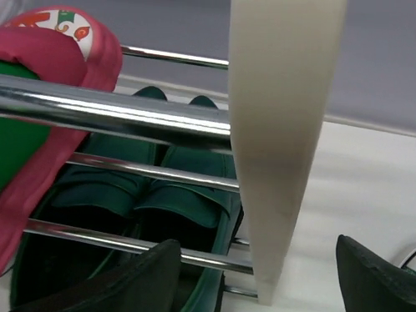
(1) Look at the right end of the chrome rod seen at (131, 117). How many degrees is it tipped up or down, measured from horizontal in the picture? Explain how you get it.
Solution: Ends: right (233, 133); left (0, 96)
Result: 9 deg down
